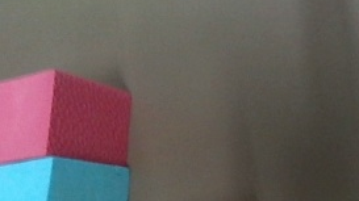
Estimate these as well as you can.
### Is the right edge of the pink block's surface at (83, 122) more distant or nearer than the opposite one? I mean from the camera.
more distant

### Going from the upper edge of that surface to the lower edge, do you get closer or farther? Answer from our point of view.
closer

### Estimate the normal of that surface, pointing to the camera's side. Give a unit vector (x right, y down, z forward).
x=0.73, y=-0.19, z=-0.66

